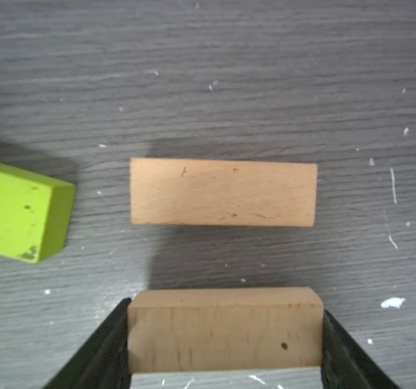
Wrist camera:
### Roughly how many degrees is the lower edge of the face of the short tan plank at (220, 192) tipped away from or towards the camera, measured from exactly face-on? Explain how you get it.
Normal (right, down, forward): (-0.08, 0.07, -0.99)
Result: 3° away from the camera

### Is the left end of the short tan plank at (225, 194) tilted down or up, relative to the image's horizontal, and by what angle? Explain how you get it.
Ends: left (129, 193); right (316, 195)
Result: 1° up

